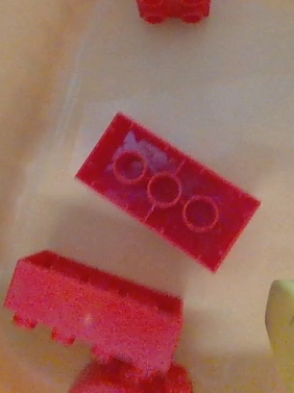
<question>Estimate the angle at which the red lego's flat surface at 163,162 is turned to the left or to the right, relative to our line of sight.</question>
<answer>To the left by 4 deg</answer>
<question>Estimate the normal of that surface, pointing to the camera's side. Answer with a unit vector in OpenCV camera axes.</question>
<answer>(-0.11, -0.01, -0.99)</answer>
